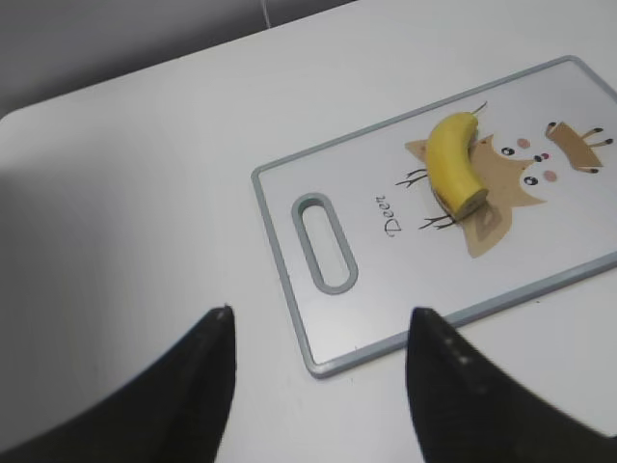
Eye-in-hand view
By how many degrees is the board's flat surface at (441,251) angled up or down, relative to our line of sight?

30 deg up

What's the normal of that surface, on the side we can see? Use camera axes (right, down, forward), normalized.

(-0.18, -0.53, -0.83)

